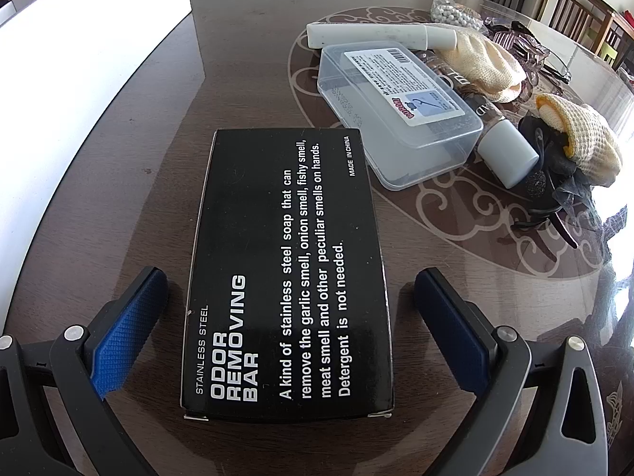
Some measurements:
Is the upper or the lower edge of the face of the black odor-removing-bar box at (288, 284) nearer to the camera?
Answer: The lower edge.
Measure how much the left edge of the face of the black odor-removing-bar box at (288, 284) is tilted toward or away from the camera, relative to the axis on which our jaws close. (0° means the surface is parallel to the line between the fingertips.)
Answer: 0 degrees.
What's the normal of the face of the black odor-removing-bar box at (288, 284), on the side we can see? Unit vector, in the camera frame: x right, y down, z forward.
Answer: (0.09, -0.42, -0.90)
